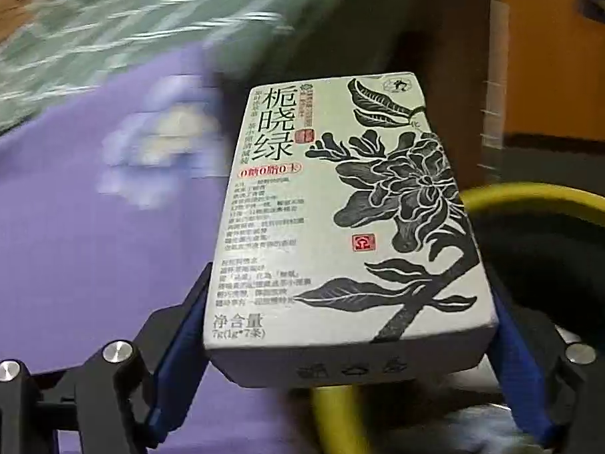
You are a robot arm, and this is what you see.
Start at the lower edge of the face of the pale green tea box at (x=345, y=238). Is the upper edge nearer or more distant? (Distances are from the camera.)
More distant.
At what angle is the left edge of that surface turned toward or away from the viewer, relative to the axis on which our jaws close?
Away by 4 degrees.
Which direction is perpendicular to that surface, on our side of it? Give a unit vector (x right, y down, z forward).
[-0.15, -0.62, -0.77]
